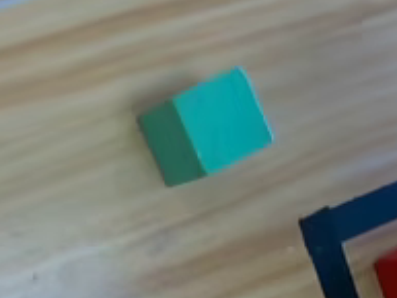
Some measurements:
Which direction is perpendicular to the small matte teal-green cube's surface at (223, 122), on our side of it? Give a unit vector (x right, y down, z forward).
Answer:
x=0.45, y=-0.17, z=-0.88
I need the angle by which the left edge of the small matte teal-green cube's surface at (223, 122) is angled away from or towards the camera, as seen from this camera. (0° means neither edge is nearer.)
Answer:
29° towards
